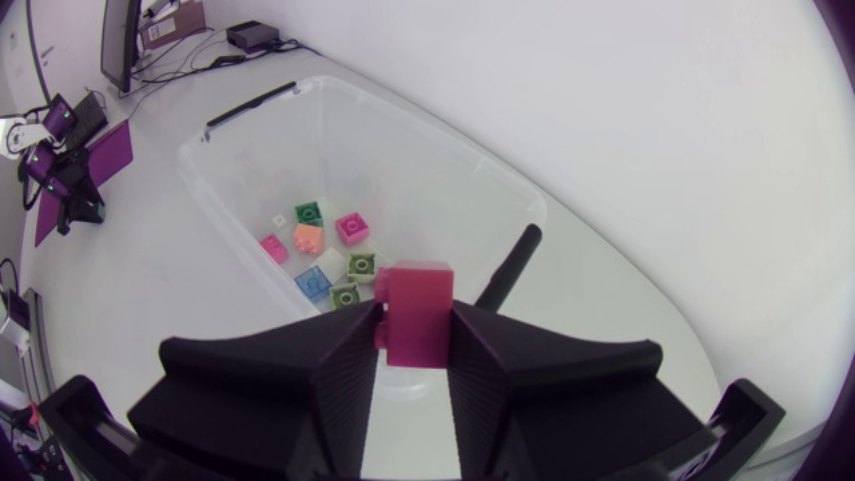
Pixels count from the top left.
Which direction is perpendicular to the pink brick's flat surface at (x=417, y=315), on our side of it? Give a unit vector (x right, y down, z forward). (0.03, 0.04, -1.00)
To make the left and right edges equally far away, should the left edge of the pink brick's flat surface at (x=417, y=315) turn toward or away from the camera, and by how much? 0 deg
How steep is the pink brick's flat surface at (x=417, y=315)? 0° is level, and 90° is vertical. 38 deg
